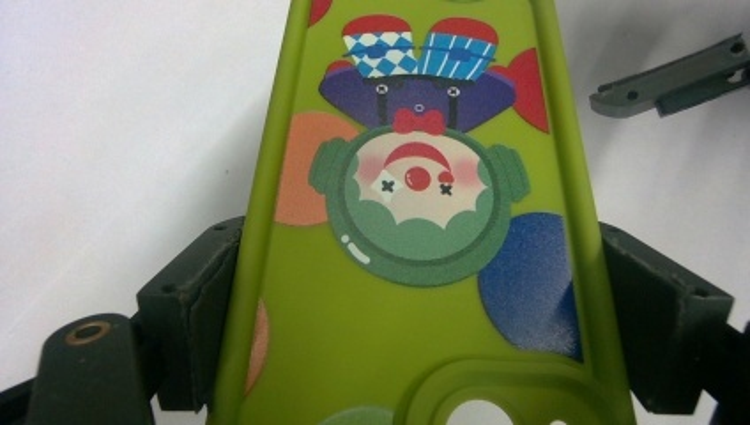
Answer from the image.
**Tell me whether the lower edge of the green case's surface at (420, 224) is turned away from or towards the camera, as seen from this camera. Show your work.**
Normal (right, down, forward): (-0.03, -0.39, -0.92)
Result: towards the camera

